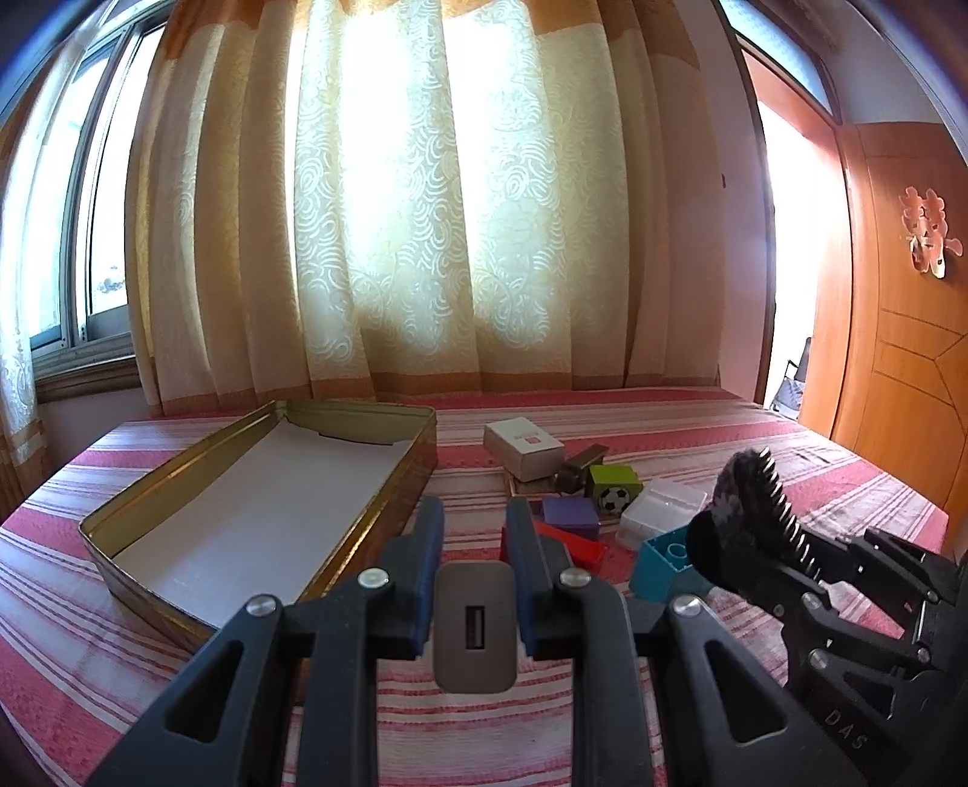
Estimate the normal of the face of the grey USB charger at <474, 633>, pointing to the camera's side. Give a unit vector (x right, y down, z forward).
x=0.00, y=-0.61, z=-0.79
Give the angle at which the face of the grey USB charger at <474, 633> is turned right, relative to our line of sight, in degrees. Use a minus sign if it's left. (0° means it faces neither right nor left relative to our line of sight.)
-1
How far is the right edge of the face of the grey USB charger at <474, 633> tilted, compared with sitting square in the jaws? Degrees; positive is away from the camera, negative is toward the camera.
-2
